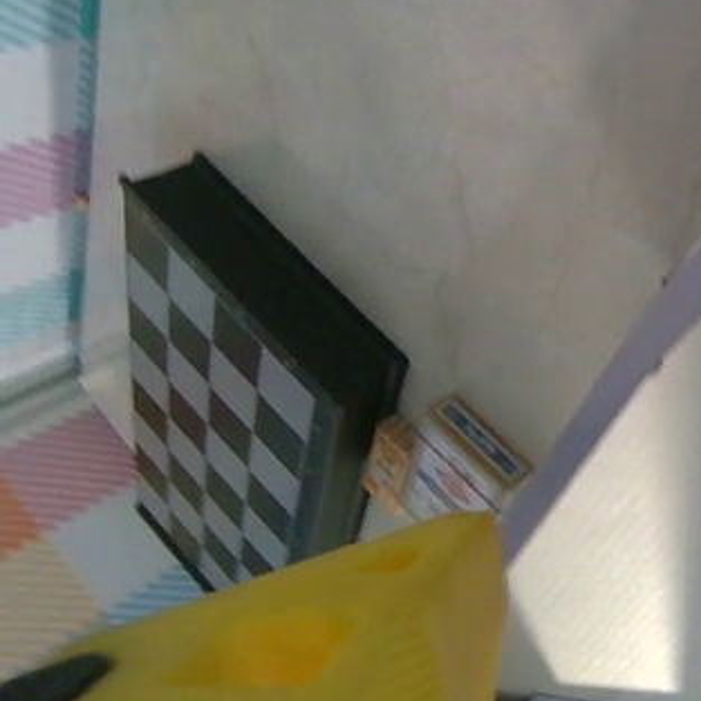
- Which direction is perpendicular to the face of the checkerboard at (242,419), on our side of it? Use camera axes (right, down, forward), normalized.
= (-0.77, 0.45, -0.44)
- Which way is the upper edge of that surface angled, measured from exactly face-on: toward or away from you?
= Toward me
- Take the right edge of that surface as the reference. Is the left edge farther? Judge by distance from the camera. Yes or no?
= Yes
